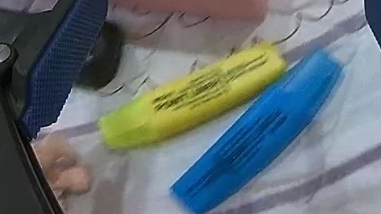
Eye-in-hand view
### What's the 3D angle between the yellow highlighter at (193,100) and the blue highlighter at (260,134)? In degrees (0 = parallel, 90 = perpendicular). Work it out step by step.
Ends: right (280,54); left (102,138)
Axis, left to right (right, down, forward): [0.87, -0.45, -0.20]
Other ends: right (332,56); left (182,204)
Other axis, left to right: [0.69, -0.70, -0.15]
Result: 18 degrees.

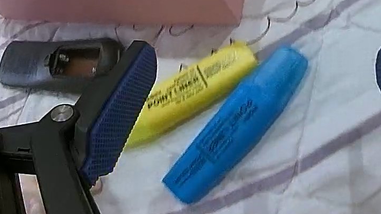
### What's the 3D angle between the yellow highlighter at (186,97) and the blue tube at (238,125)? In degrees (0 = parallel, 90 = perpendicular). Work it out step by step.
Ends: left (121,142); right (250,49)
Axis, right to left (right, down, forward): [-0.78, 0.58, 0.22]
Other ends: upper (297,51); lower (175,196)
Other axis, lower to upper: [0.64, -0.76, -0.13]
Result: 14 degrees.

